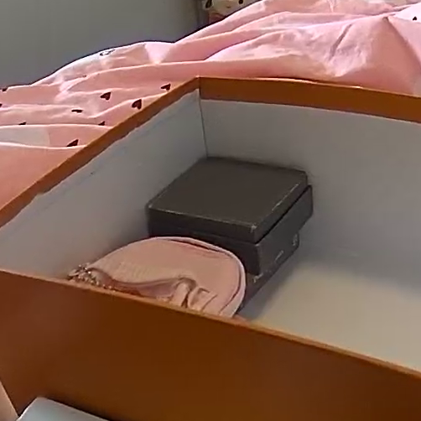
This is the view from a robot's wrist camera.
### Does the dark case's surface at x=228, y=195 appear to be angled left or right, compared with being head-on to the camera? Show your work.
Normal (right, down, forward): [-0.11, -0.85, -0.51]
Result: left

